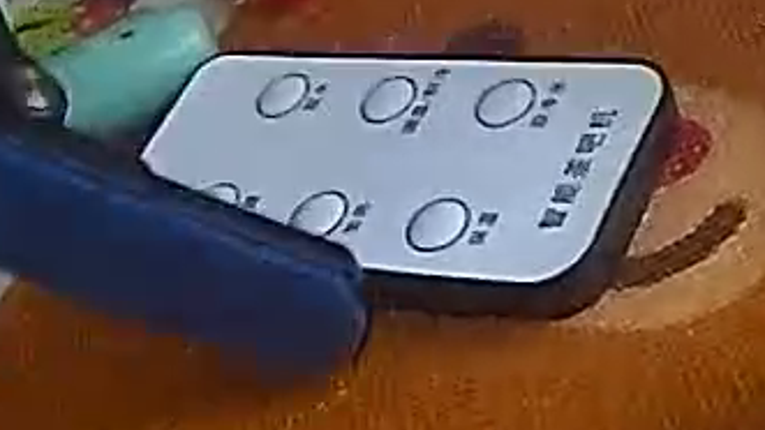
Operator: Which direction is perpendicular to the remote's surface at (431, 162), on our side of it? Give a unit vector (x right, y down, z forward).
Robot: [-0.39, -0.70, -0.60]
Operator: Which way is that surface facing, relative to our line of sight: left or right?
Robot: Left
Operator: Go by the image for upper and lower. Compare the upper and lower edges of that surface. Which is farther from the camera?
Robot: Upper
